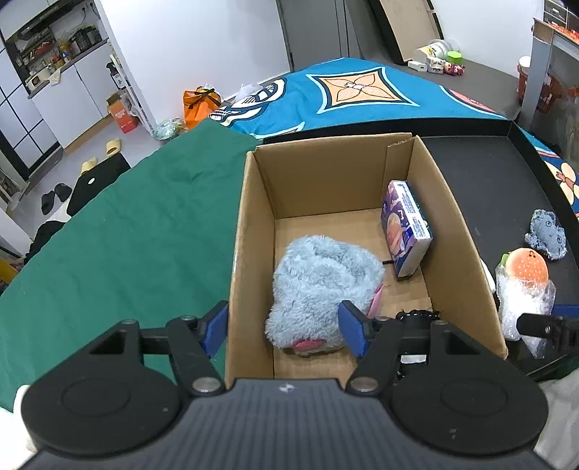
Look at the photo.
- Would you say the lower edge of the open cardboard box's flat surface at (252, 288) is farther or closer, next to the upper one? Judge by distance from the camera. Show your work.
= Normal (right, down, forward): [0.98, -0.13, -0.14]
Result: closer
